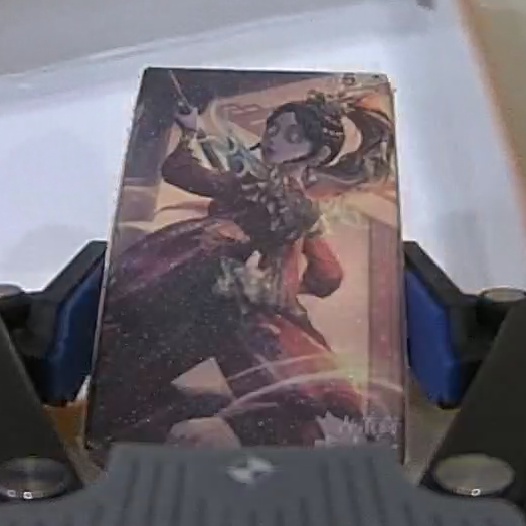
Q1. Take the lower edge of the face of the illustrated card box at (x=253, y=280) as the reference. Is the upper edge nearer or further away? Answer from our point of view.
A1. Further away

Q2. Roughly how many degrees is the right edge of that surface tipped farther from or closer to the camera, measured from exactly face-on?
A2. Closer by 1°

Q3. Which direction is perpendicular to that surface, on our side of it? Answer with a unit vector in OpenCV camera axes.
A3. [0.00, -0.31, -0.95]

